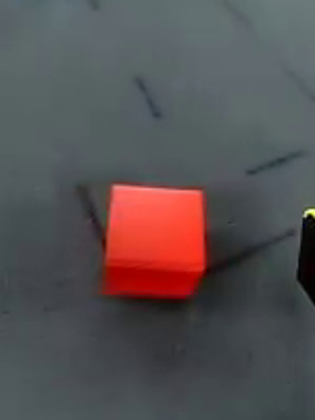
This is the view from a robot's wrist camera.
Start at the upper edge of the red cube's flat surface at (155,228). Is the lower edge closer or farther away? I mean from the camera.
closer

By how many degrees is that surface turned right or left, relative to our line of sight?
right by 7 degrees

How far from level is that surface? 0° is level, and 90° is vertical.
4 degrees

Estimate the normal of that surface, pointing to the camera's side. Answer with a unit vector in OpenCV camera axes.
x=0.11, y=-0.42, z=-0.90

